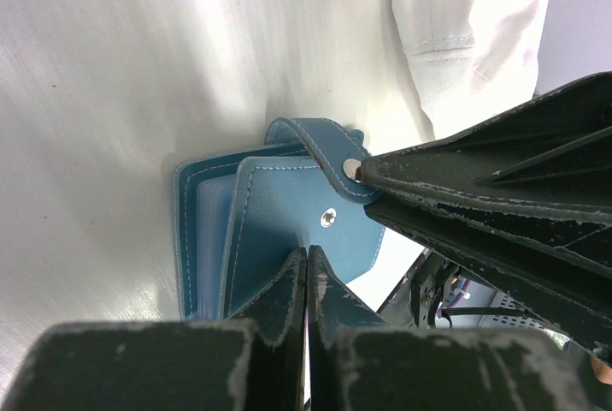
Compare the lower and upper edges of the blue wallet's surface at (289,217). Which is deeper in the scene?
The lower edge.
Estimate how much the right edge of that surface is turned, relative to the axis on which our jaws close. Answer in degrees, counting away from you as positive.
46
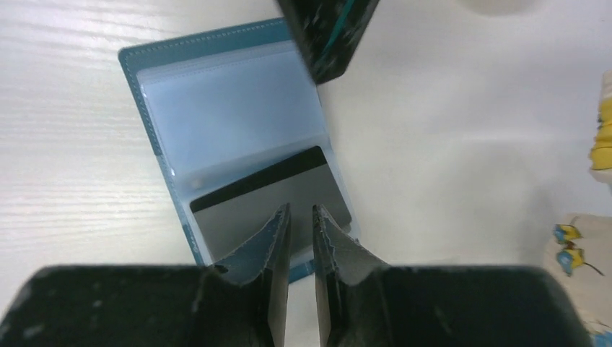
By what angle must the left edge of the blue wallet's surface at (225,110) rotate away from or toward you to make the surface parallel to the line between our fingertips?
Turn it 19° away from me.
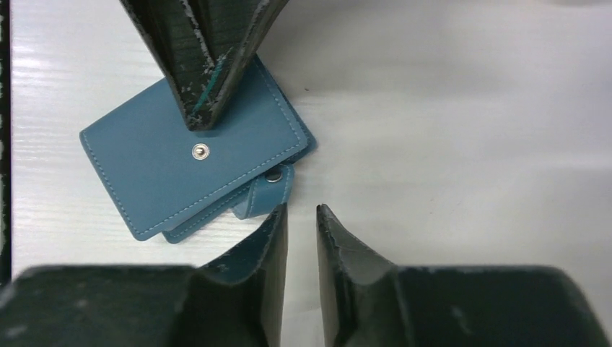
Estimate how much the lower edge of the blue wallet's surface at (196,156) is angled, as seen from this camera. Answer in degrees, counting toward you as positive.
4
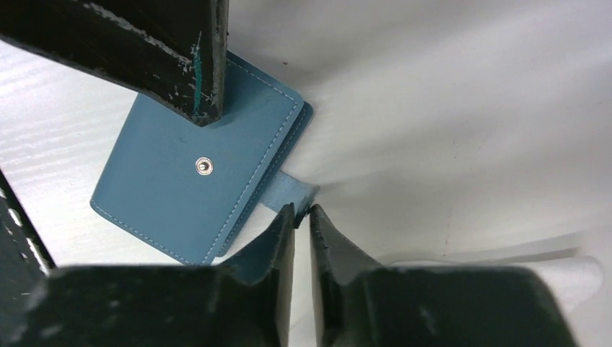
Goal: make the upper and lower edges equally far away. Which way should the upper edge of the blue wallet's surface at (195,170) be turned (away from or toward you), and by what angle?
Turn it 14° away from me.
